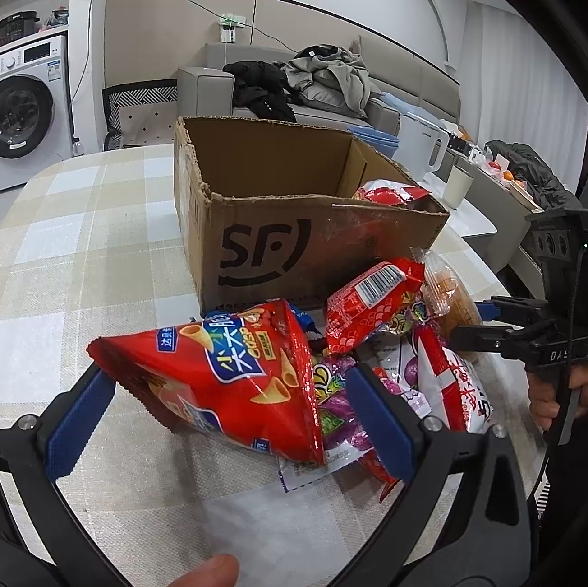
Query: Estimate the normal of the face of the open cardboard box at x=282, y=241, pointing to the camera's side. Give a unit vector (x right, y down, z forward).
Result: (0.34, 0.77, -0.54)
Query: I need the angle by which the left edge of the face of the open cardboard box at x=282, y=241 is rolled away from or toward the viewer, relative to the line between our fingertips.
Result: toward by 11 degrees
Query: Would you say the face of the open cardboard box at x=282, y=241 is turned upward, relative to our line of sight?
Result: no
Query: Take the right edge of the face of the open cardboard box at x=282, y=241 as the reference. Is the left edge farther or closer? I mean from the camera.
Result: closer
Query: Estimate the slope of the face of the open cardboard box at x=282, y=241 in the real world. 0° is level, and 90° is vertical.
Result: 86 degrees
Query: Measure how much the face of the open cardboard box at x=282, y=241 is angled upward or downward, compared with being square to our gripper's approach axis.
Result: down by 35 degrees
